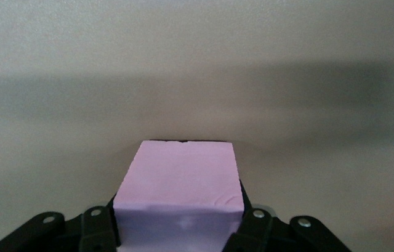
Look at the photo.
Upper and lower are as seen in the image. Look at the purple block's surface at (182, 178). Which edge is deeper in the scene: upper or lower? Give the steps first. Normal (right, down, forward): [0.03, -0.87, -0.48]
Result: the upper edge
